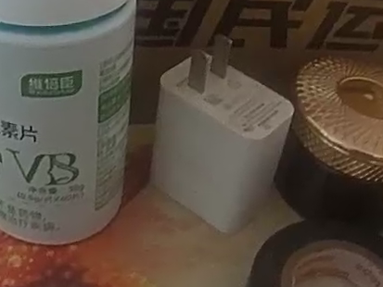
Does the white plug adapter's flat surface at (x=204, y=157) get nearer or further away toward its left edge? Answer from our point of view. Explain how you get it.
Normal (right, down, forward): x=-0.59, y=0.47, z=-0.65
Result: further away
